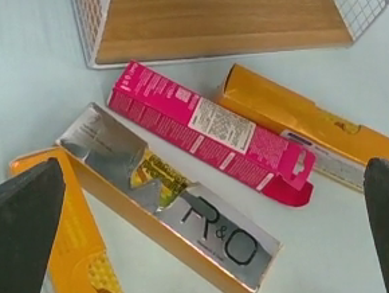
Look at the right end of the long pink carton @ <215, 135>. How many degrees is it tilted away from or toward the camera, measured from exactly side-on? Away by 6°.
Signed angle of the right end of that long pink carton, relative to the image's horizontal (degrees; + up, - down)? -28
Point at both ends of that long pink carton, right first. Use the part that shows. <315, 188> and <116, 81>
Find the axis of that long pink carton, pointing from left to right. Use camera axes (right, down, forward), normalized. [0.88, 0.47, 0.07]
